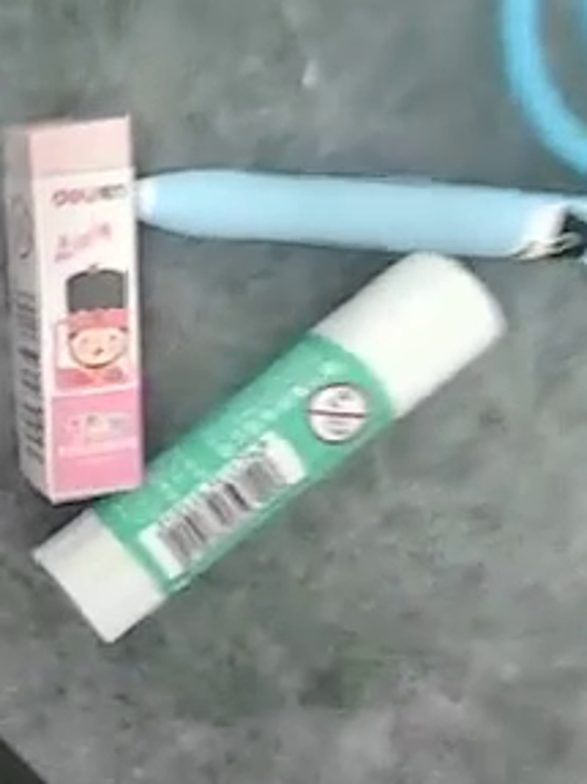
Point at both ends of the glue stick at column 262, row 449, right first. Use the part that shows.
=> column 472, row 276 and column 74, row 604
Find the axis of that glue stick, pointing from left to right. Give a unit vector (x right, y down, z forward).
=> x=0.70, y=-0.62, z=0.34
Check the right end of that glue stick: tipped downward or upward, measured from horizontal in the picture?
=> upward
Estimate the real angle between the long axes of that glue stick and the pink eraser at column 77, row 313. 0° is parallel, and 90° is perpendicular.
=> 57 degrees
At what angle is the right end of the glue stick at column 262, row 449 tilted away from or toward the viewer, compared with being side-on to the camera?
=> away from the viewer by 18 degrees
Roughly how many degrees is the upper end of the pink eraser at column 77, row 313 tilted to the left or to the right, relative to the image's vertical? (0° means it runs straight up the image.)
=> to the left by 2 degrees
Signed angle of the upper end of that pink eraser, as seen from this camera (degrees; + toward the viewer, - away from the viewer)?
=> 7
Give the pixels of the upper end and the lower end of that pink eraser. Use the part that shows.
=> column 72, row 121 and column 82, row 500
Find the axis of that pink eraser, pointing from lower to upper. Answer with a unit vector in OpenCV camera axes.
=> x=0.00, y=-0.98, z=-0.18
